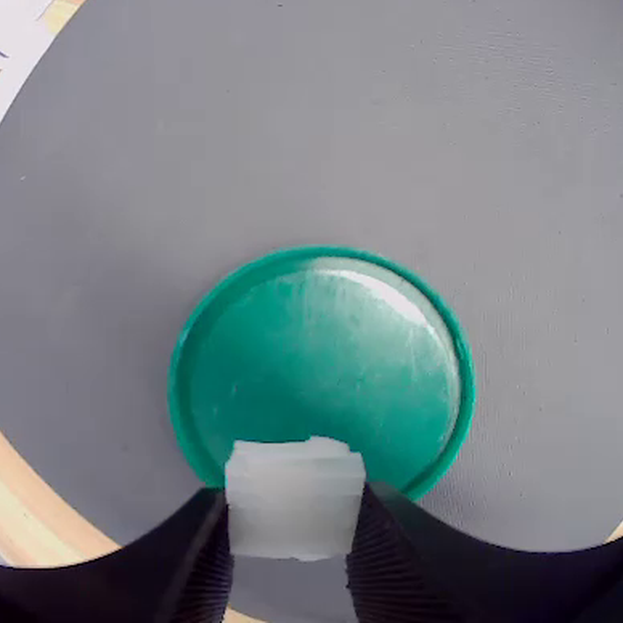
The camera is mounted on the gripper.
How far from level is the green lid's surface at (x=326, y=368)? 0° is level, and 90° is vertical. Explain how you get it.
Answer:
Normal (right, down, forward): [-0.08, 0.07, -0.99]
Up: [-0.09, 0.07, -0.99]
Result: 0 degrees
